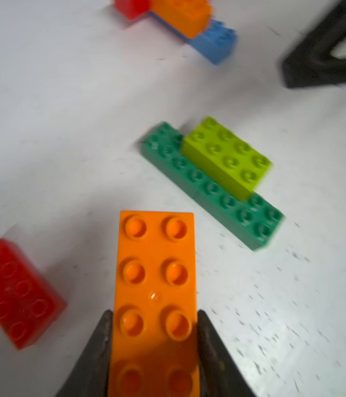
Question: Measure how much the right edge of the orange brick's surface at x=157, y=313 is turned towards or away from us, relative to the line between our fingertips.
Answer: away by 3°

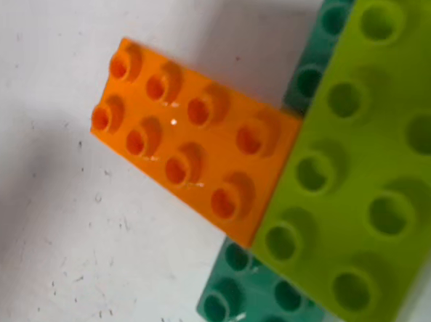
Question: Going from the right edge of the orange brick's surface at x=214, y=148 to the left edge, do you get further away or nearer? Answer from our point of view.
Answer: further away

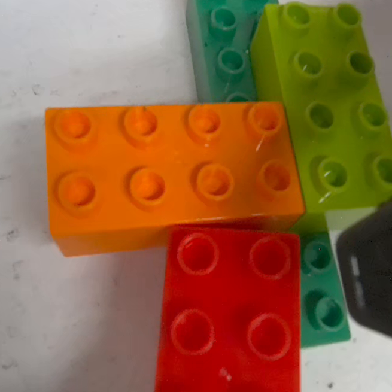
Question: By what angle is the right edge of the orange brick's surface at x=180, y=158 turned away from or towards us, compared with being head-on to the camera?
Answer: away by 5°

